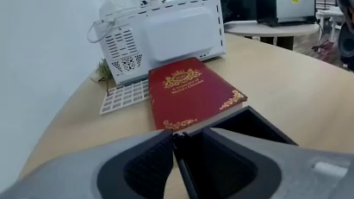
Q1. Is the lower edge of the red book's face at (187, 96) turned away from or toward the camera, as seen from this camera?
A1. toward

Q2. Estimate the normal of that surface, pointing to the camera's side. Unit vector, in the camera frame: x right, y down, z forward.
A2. x=-0.25, y=-0.74, z=-0.62

